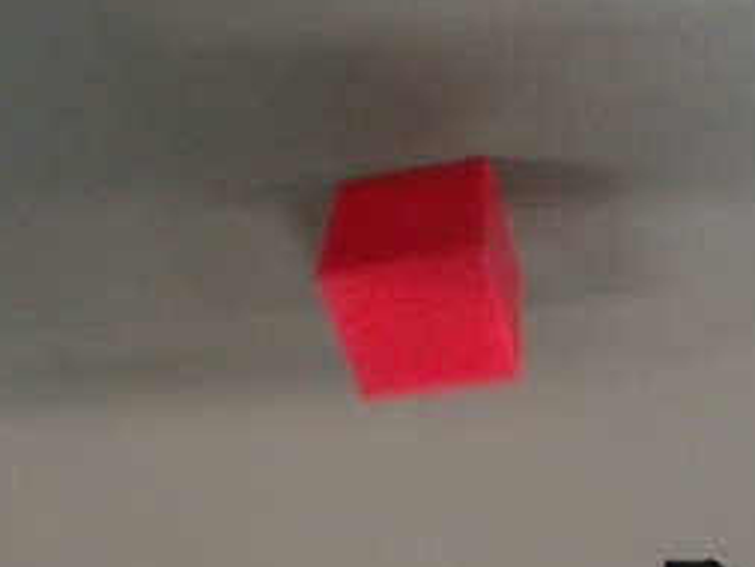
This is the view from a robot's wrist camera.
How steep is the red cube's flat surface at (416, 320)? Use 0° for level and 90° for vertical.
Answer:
3 degrees.
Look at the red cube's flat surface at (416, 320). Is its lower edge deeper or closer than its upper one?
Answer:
Deeper.
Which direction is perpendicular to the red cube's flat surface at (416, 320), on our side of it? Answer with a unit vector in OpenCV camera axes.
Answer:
x=-0.13, y=0.57, z=-0.81
